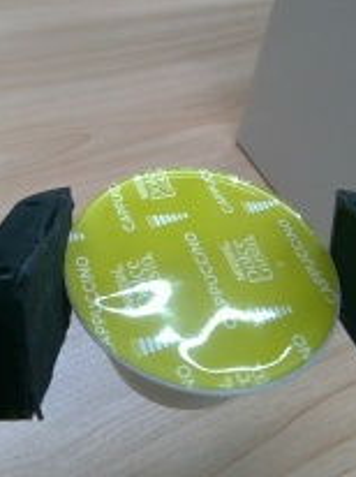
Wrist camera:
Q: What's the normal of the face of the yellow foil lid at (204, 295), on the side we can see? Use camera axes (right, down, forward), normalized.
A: x=0.11, y=-0.63, z=-0.77
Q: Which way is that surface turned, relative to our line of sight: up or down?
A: up
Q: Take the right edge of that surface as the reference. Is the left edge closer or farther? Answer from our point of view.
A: closer
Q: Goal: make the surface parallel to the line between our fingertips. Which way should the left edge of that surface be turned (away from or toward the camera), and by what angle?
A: turn it 4° away from the camera
